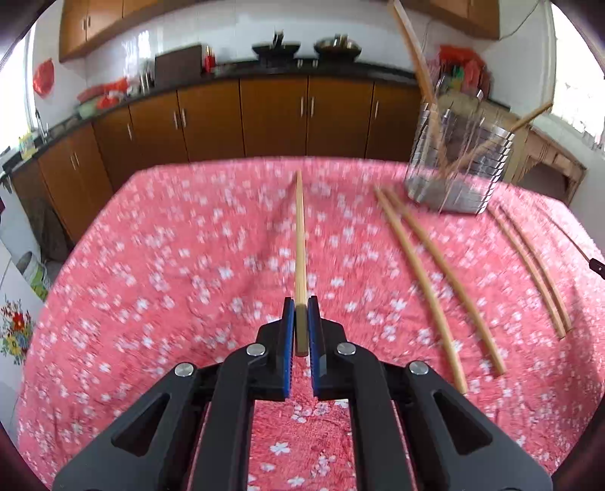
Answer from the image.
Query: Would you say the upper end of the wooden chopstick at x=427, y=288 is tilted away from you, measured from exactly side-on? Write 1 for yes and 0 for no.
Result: 1
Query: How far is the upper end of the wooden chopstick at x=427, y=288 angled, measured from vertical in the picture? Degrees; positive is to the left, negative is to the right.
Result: 23
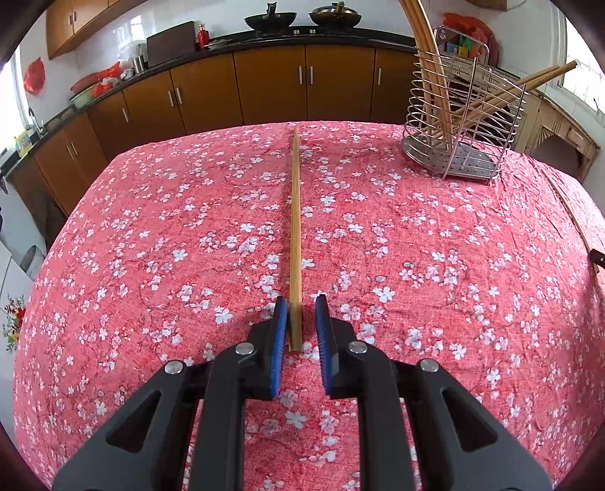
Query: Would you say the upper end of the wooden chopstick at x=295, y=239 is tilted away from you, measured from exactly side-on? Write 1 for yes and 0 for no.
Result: 1
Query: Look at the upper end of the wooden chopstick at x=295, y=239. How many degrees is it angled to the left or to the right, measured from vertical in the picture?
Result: 0°
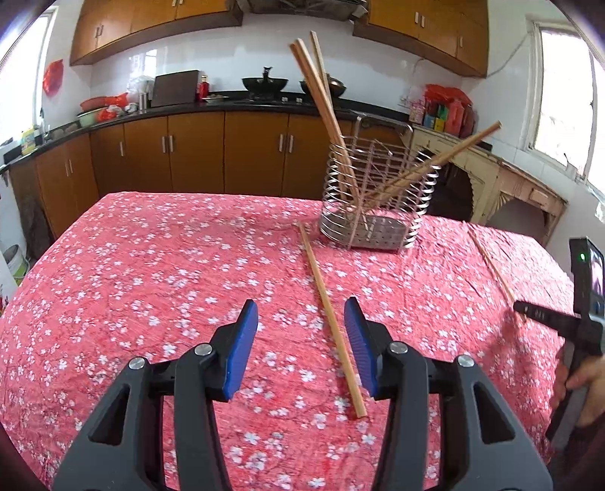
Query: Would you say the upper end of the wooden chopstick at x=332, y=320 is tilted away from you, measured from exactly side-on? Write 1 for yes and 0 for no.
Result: 1
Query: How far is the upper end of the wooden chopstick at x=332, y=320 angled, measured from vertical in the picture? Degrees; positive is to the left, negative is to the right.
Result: 18
